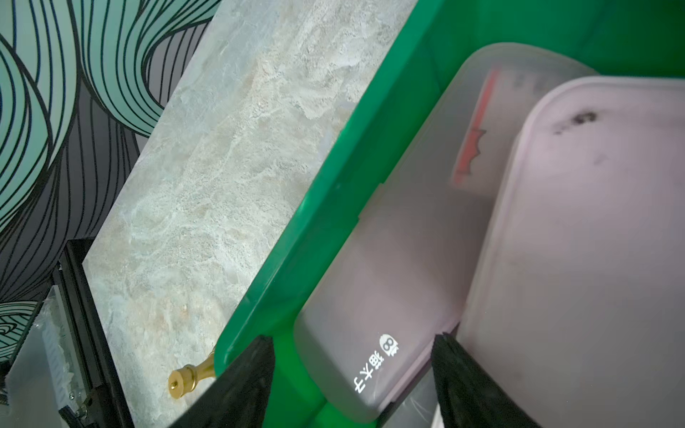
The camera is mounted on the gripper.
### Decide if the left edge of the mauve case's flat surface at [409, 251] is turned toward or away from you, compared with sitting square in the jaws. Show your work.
Normal (right, down, forward): (-0.43, -0.05, -0.90)
Line between the fingertips: (1.00, 0.01, -0.01)
Result: Away from me.

